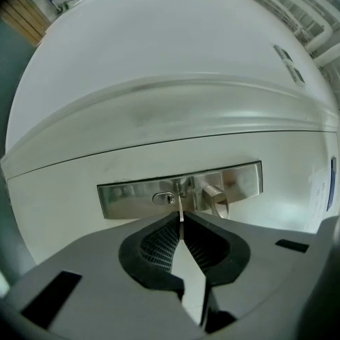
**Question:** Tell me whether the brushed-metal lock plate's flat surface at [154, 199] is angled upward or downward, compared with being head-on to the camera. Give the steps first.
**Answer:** Normal (right, down, forward): [-0.05, 0.12, -0.99]
Result: Downward

